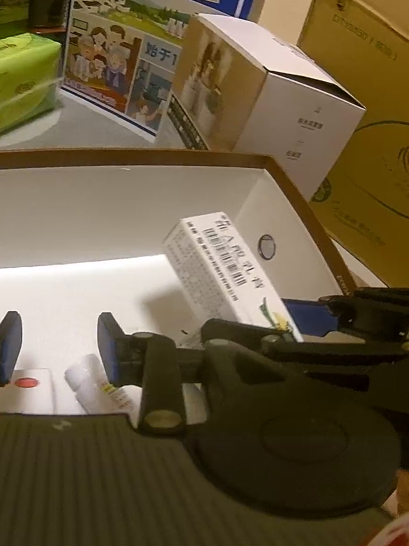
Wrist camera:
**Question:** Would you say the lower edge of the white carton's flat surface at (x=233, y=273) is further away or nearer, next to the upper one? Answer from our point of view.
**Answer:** nearer

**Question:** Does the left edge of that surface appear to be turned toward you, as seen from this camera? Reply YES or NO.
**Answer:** YES

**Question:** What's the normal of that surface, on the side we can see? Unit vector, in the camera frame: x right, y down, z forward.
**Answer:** x=0.46, y=-0.50, z=-0.73

